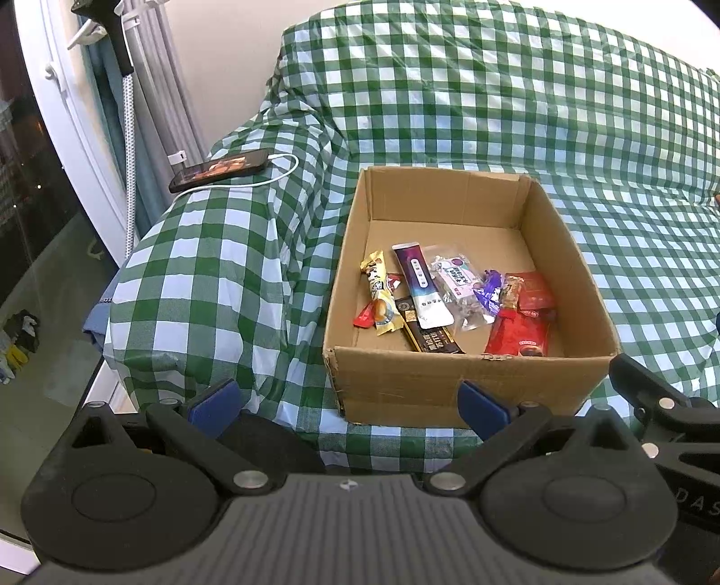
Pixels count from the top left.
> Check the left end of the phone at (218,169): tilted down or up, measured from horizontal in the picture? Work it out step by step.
Ends: left (167,184); right (270,157)
Result: down
